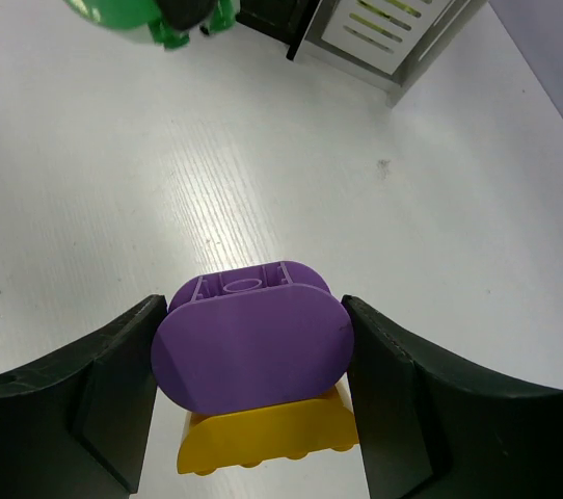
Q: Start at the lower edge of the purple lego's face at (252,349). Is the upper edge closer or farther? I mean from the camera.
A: Closer
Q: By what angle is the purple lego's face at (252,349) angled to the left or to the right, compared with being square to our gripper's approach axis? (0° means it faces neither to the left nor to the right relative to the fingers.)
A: 4 degrees right
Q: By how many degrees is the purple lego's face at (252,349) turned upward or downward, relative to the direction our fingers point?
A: 35 degrees up
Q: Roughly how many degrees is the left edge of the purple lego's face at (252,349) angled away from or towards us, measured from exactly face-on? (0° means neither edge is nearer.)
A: 3 degrees towards
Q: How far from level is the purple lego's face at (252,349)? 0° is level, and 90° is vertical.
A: 35 degrees
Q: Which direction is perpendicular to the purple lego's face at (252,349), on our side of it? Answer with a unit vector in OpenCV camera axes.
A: [0.11, 0.24, -0.97]
